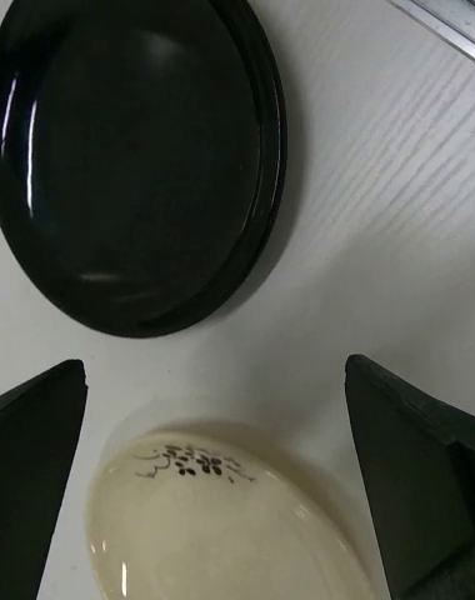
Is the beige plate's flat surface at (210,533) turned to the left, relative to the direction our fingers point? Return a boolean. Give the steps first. Normal (right, down, forward): x=-0.51, y=0.24, z=-0.82
Fingers: x=-0.01, y=-0.76, z=0.65
Result: True
